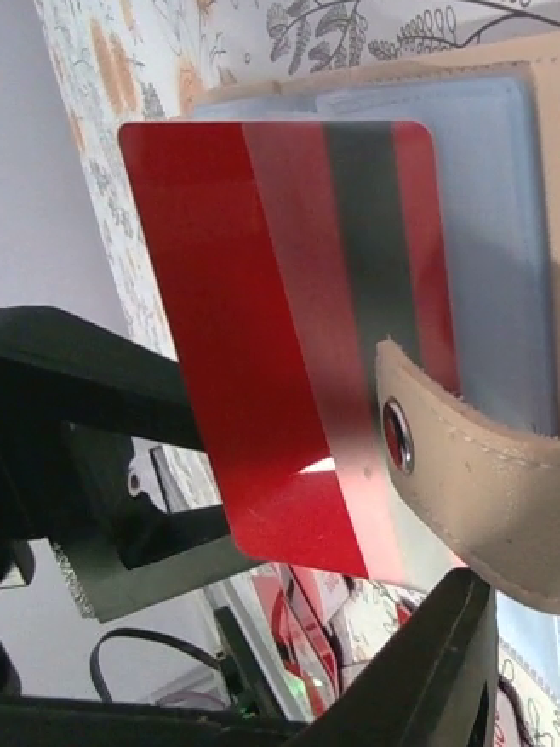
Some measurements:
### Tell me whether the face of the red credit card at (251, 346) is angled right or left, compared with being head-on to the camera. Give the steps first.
Normal (right, down, forward): [-0.38, 0.45, -0.81]
Result: left

